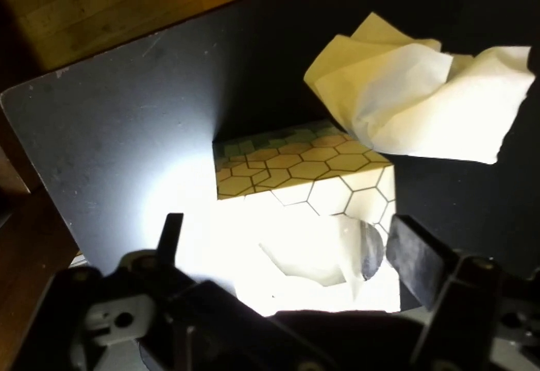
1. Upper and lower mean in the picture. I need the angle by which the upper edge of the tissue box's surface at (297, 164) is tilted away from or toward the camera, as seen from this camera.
67° away from the camera.
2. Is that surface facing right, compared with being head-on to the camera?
No.
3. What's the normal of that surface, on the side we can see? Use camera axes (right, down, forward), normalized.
(-0.14, -0.89, -0.43)
